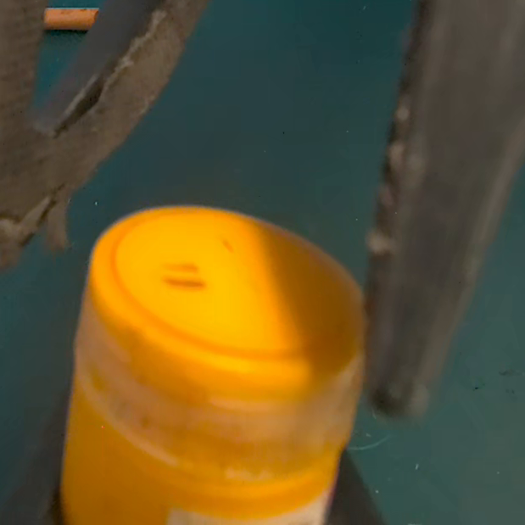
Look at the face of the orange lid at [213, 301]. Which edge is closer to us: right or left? Left
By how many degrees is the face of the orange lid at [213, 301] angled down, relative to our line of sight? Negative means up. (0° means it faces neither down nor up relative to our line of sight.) -45
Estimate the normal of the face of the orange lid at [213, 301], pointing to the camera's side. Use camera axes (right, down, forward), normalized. x=0.19, y=-0.74, z=-0.65
